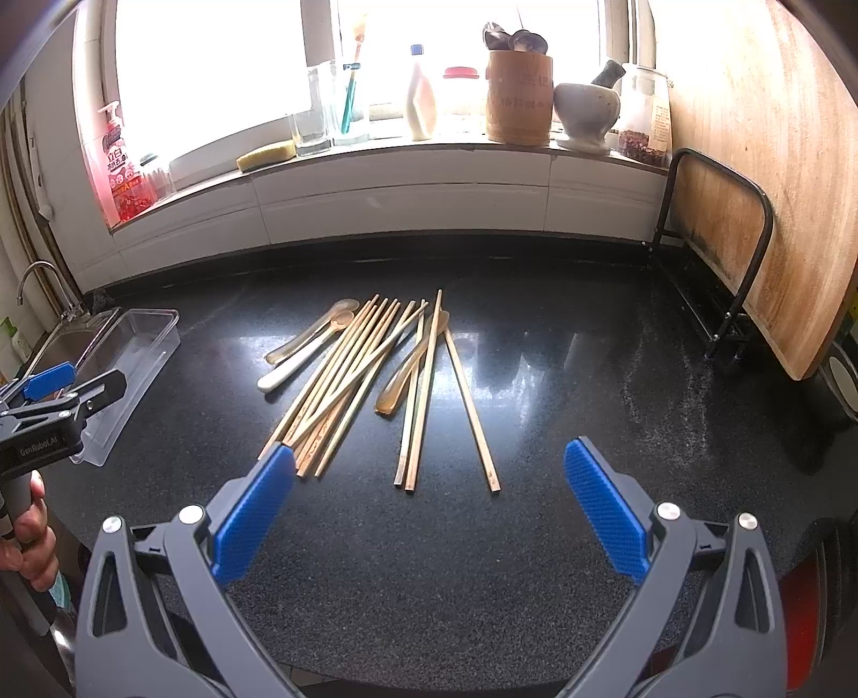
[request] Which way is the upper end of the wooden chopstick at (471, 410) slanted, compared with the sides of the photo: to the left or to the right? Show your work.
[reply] Ends: upper (445, 328); lower (496, 492)
Result: to the left
